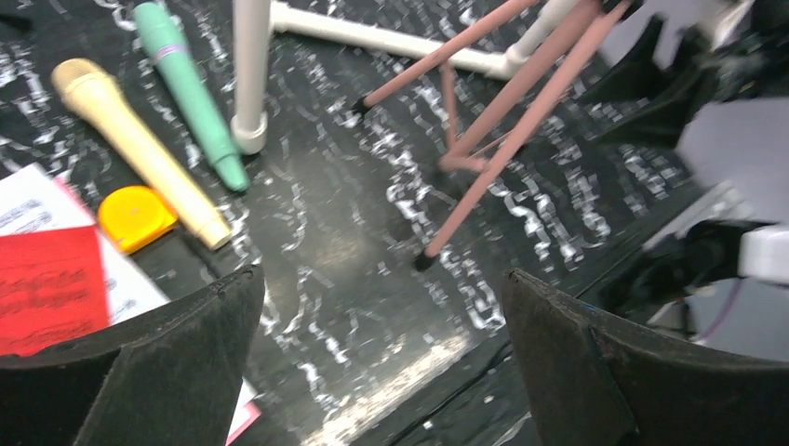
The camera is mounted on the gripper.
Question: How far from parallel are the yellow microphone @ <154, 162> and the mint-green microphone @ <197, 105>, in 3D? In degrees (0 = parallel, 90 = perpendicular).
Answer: 14 deg.

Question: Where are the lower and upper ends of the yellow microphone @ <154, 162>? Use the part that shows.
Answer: <226, 242> and <64, 61>

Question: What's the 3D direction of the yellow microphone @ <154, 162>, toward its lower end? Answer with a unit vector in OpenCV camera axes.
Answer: (0.67, 0.75, 0.02)

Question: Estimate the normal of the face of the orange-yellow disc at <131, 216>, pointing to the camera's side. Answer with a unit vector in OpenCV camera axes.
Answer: (0.32, -0.27, -0.91)

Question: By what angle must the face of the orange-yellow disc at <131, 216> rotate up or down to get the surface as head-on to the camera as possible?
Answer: Turn it 17 deg down.

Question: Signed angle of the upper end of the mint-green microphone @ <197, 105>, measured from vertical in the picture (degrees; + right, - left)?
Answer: -28

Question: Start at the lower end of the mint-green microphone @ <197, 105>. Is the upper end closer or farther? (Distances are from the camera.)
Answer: Farther.

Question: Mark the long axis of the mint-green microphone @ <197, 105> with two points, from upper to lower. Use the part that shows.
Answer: <143, 3> and <242, 191>

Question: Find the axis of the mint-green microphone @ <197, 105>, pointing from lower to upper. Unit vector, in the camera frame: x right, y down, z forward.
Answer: (-0.49, -0.87, 0.08)

